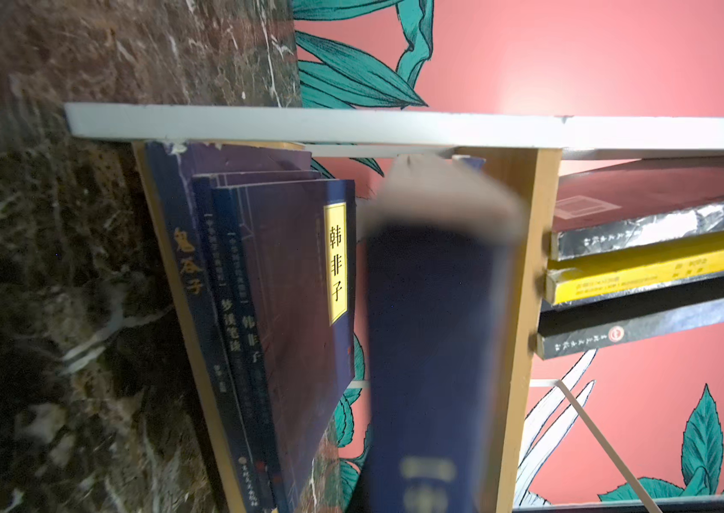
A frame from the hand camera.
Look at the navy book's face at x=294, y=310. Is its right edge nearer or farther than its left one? farther
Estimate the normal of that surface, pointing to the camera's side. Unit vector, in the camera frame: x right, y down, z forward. (0.96, 0.03, -0.28)
